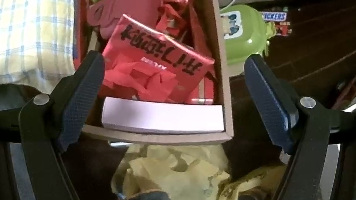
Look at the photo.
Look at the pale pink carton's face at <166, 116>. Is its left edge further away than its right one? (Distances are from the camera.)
Nope.
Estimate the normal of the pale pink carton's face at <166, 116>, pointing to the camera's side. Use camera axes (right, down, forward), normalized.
[0.21, -0.20, -0.96]
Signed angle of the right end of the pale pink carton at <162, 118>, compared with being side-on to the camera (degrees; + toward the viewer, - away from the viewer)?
-9
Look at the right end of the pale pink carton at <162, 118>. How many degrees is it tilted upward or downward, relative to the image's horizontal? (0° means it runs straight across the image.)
4° down.
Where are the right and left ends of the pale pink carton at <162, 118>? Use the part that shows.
<224, 119> and <101, 111>
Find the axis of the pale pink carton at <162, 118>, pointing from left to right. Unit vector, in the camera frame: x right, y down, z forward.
[0.98, 0.06, 0.20]
